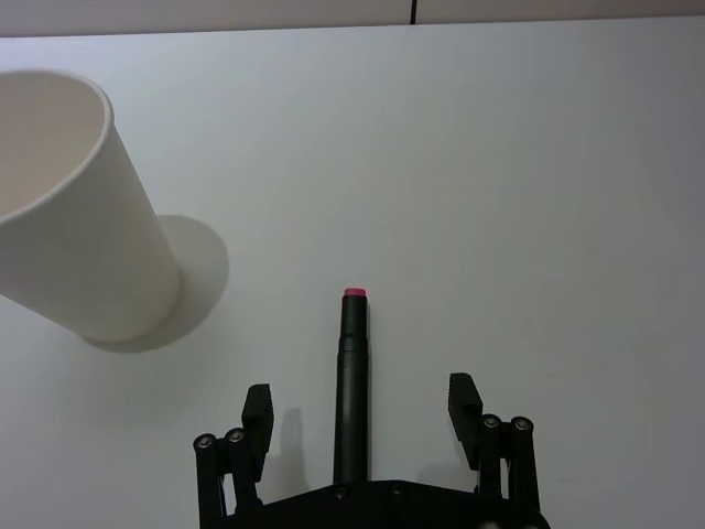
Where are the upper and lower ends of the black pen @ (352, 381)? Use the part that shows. (354, 289) and (350, 483)
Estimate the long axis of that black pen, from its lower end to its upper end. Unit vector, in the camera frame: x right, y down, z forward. (0.02, -0.85, 0.53)
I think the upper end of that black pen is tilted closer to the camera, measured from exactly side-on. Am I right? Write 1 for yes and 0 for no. 0
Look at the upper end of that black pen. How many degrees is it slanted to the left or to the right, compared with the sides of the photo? Right by 1°
